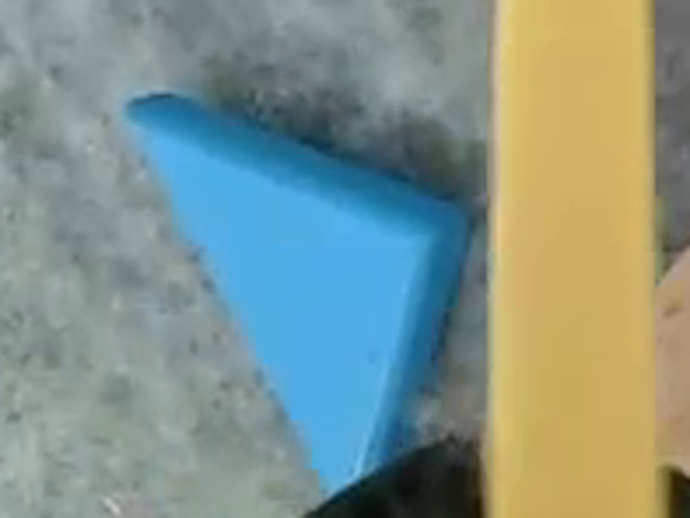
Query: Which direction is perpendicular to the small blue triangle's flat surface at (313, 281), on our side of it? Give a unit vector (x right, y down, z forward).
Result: x=-0.49, y=0.27, z=-0.83
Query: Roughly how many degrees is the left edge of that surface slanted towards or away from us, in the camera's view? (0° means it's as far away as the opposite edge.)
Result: Away from us by 32°
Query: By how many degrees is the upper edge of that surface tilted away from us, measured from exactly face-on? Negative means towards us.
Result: -19
